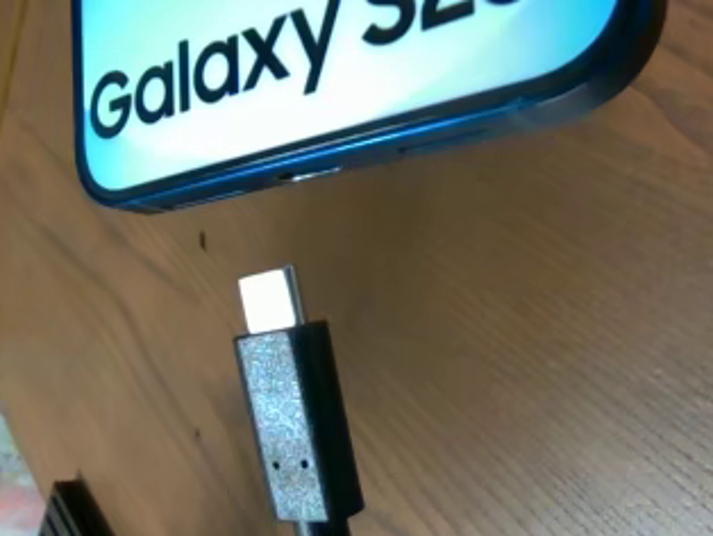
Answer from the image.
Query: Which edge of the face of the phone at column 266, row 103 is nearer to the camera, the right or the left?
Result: the right edge
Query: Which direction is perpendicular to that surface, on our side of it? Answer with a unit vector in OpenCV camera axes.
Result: (-0.53, -0.07, -0.85)
